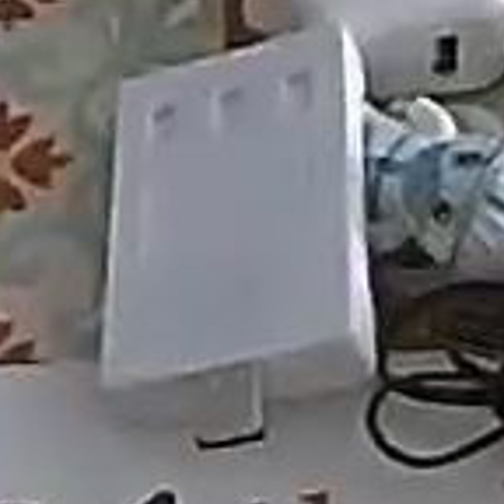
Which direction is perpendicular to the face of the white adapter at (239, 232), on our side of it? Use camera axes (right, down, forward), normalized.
(-0.37, -0.56, -0.74)
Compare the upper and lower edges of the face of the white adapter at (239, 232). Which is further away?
Upper.
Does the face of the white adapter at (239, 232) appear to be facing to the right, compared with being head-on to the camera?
No.
